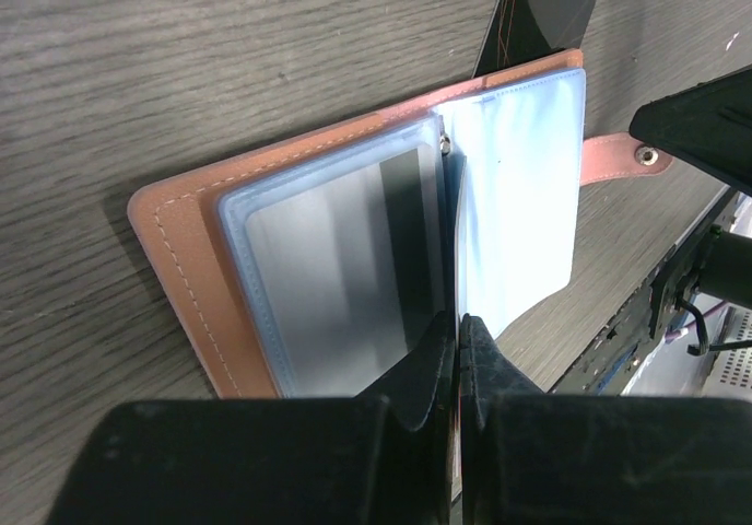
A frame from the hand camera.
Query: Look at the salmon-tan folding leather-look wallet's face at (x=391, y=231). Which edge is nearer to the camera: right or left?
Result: left
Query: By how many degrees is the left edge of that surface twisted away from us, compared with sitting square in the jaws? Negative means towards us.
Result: -49
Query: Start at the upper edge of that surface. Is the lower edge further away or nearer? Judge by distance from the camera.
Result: further away
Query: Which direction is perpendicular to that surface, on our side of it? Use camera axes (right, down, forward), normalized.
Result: (0.64, 0.30, -0.71)
